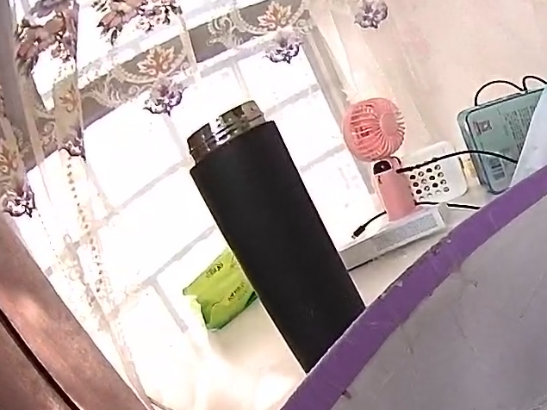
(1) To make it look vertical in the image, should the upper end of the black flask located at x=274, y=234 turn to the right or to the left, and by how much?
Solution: turn it right by 27 degrees
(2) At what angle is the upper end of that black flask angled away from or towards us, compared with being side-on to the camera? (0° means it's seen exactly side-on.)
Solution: towards by 7 degrees
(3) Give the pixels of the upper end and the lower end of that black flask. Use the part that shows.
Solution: x=217, y=117 and x=338, y=351
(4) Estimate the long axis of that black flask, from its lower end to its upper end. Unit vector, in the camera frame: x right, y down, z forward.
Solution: [-0.48, -0.88, -0.06]
